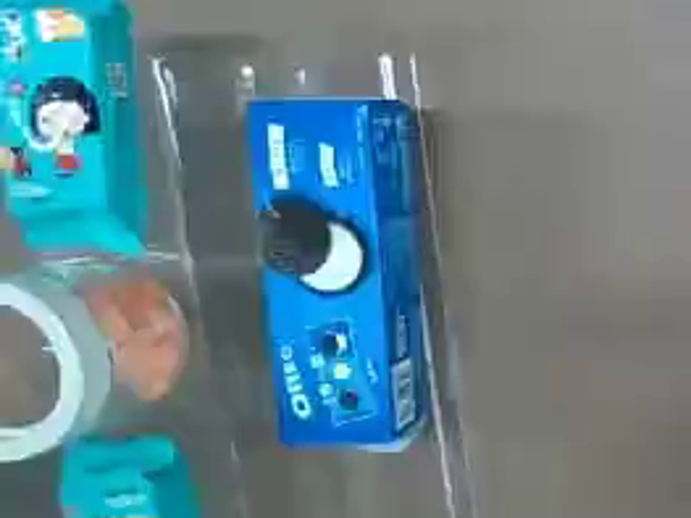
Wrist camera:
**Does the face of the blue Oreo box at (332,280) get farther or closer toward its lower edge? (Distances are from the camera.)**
Farther

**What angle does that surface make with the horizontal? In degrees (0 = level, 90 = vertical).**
1 degree

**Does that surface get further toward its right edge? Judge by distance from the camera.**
Nope

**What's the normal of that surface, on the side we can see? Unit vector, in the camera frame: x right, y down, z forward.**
(-0.44, 0.13, -0.89)

